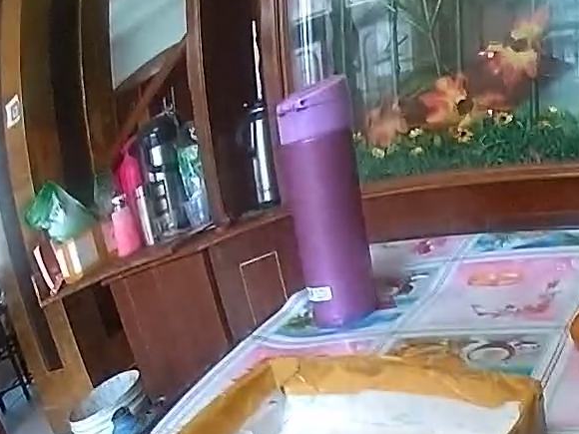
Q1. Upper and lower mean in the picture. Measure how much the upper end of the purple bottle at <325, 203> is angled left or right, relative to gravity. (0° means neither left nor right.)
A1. left by 3 deg

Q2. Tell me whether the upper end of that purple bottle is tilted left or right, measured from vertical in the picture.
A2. left

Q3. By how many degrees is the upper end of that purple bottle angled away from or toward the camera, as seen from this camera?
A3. toward the camera by 8 deg

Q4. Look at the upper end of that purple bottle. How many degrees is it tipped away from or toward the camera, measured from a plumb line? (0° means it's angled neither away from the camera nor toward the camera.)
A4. away from the camera by 1 deg

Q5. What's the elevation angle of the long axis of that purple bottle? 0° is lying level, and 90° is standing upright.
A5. 87 deg

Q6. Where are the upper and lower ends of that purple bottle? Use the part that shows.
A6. <304, 84> and <354, 321>

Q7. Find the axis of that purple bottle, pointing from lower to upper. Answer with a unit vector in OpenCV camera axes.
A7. x=-0.29, y=-0.95, z=-0.13

